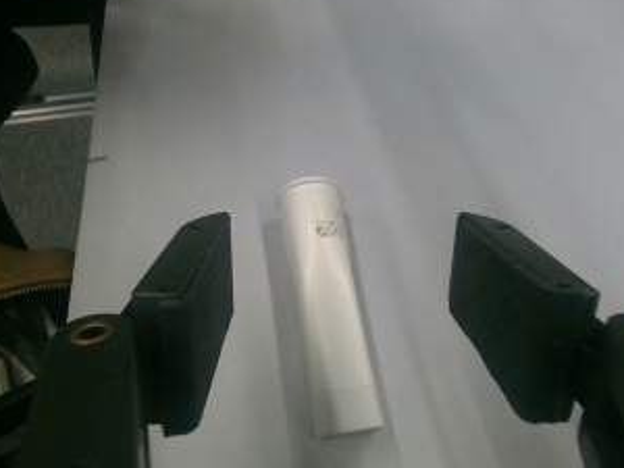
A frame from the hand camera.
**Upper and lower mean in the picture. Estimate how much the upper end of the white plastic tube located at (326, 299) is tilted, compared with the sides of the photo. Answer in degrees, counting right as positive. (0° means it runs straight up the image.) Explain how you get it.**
Ends: upper (305, 178); lower (350, 433)
Result: -10

